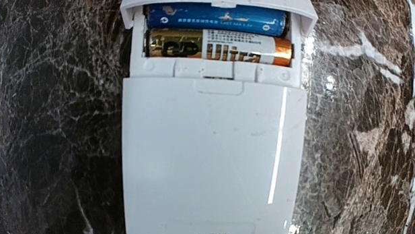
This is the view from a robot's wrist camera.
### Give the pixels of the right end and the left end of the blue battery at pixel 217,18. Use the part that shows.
287,27 and 147,17

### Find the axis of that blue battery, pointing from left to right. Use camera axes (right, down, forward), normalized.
(1.00, 0.03, 0.07)

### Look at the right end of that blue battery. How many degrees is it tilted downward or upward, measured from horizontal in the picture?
Downward by 4°.

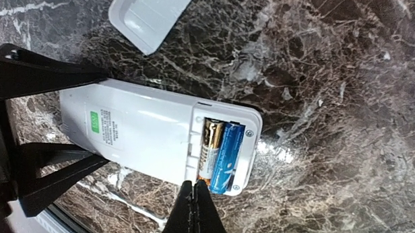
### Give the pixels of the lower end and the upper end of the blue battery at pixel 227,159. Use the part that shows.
216,193 and 236,123

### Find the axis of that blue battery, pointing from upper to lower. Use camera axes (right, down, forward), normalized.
(-0.21, 0.94, 0.28)

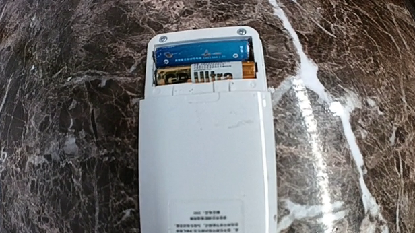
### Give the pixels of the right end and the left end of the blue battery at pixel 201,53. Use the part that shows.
249,49 and 154,59

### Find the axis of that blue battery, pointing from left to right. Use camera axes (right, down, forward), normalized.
(0.99, -0.09, -0.08)

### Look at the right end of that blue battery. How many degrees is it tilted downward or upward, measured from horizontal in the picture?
Upward by 6°.

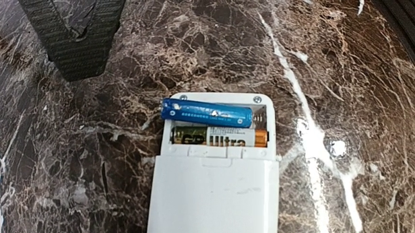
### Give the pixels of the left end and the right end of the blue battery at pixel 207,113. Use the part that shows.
161,108 and 252,119

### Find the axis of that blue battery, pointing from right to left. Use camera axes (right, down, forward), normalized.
(-0.99, -0.12, 0.02)

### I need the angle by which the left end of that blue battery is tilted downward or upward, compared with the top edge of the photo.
Upward by 7°.

